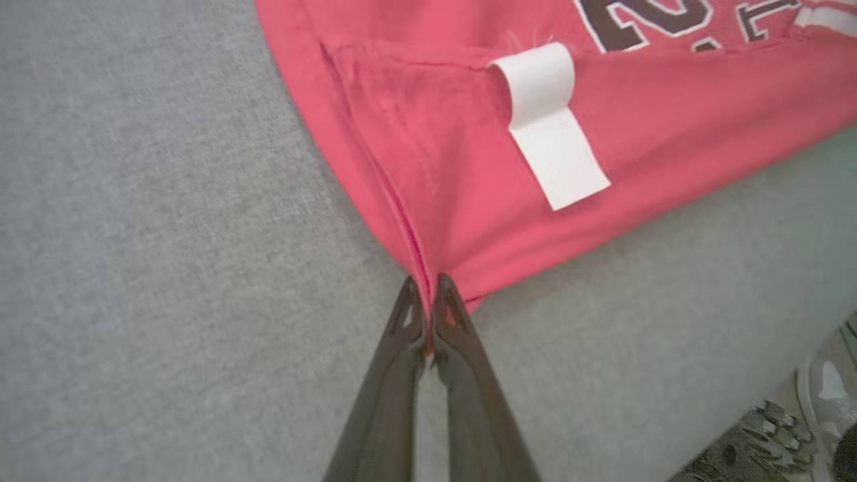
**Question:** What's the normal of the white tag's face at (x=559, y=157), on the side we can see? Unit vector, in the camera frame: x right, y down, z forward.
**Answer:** x=0.08, y=-0.15, z=-0.99

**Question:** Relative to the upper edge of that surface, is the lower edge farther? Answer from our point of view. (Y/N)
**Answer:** N

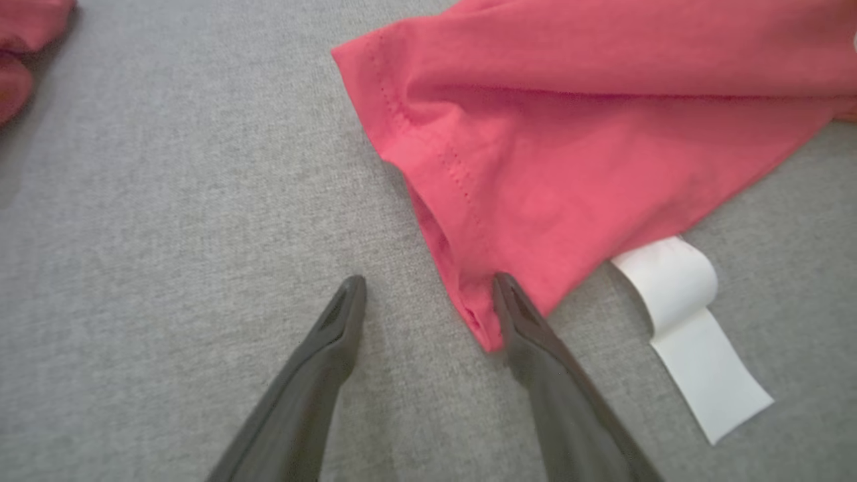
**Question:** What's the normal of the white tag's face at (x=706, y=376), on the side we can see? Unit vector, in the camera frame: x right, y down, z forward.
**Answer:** x=0.07, y=-0.34, z=-0.94

